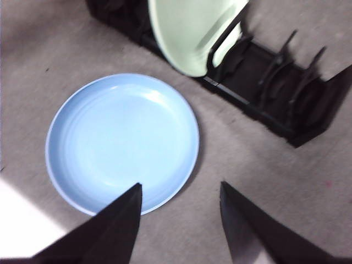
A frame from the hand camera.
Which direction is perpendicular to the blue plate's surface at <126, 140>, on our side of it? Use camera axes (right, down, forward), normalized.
(0.02, -0.33, -0.94)
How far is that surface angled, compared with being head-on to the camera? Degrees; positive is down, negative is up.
-18
